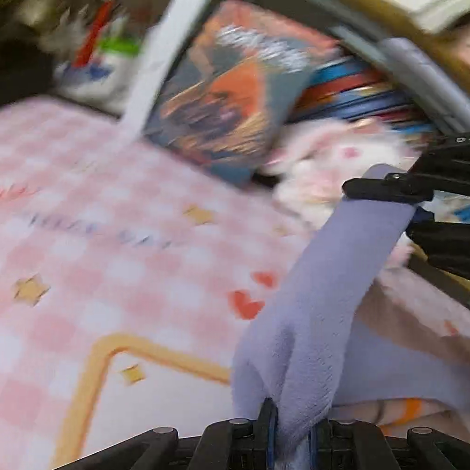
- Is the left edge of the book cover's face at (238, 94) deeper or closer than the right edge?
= Deeper
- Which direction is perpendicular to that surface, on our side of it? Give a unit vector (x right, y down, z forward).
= (-0.21, 0.16, -0.96)
